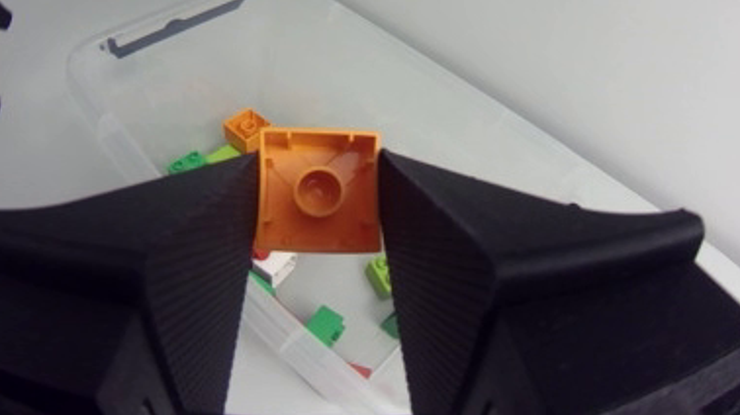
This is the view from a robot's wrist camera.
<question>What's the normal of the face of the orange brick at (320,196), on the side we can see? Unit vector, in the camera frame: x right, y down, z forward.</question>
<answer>[0.11, 0.09, -0.99]</answer>
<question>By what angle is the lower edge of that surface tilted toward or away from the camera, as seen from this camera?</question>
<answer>4° away from the camera.</answer>
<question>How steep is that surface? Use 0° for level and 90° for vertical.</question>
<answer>37°.</answer>
